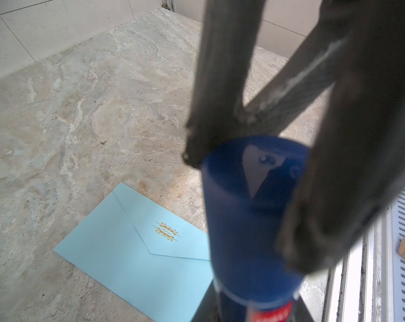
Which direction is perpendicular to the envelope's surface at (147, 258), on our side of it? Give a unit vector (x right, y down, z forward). [-0.06, -0.57, -0.82]
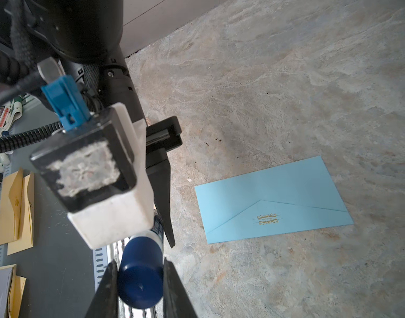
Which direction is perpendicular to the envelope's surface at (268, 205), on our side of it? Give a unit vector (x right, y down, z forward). [-0.08, -0.34, -0.94]
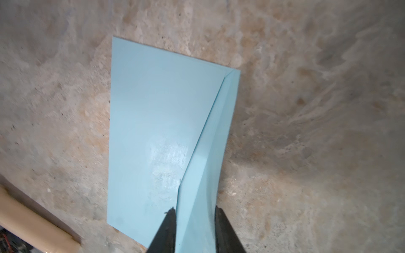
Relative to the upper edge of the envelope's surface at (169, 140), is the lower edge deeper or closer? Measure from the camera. Deeper
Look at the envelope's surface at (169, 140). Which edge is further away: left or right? Left
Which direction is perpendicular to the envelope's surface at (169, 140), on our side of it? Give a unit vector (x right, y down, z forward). [-0.28, 0.21, -0.94]
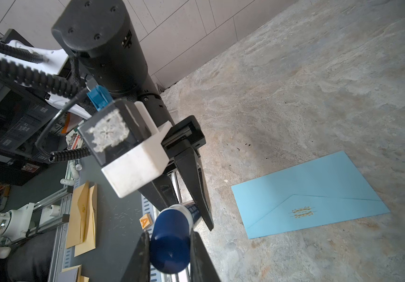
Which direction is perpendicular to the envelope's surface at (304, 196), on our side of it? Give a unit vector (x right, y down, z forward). [-0.33, -0.44, -0.83]
